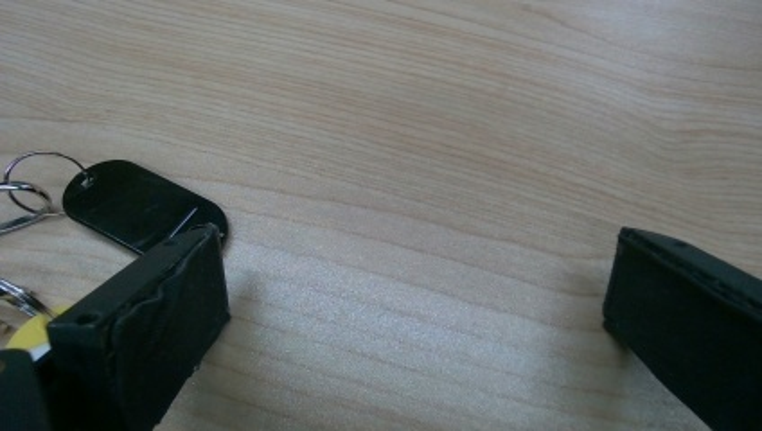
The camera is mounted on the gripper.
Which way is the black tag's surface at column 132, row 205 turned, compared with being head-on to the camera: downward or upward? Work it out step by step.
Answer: Normal (right, down, forward): (0.03, -0.49, -0.87)
Result: upward
